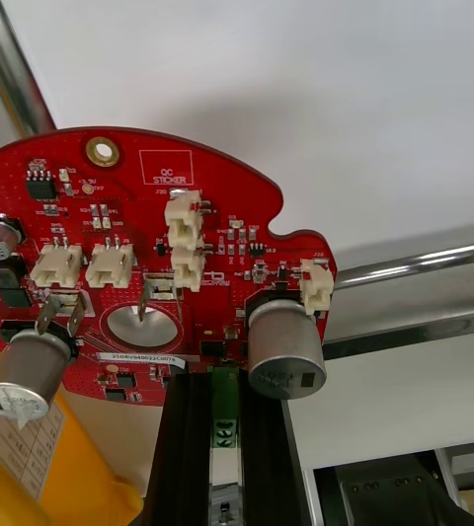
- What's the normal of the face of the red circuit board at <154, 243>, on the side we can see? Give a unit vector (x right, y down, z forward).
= x=-0.01, y=0.63, z=-0.78
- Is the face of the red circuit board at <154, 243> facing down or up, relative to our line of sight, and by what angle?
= Down by 37°.
